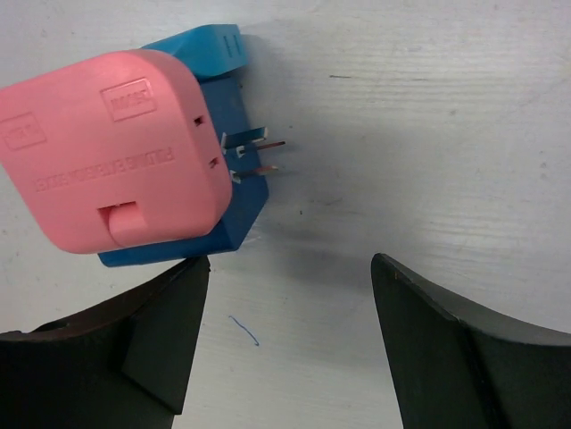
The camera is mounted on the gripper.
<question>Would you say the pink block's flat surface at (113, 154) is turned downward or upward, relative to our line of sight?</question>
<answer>down</answer>
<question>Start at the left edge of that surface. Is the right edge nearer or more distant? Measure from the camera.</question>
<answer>nearer</answer>
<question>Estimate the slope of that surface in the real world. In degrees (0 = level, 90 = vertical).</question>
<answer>10 degrees</answer>
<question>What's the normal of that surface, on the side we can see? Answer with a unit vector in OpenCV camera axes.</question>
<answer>x=-0.20, y=0.39, z=-0.90</answer>
